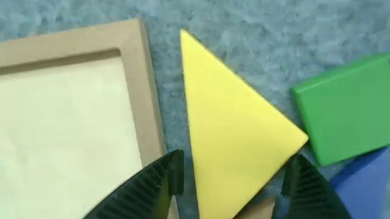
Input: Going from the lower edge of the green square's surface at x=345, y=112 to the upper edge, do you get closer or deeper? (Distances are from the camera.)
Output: closer
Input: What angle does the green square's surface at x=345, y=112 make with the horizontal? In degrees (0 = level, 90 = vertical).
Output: 1°
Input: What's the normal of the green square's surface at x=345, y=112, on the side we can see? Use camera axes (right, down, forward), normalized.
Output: [-0.13, 0.21, -0.97]
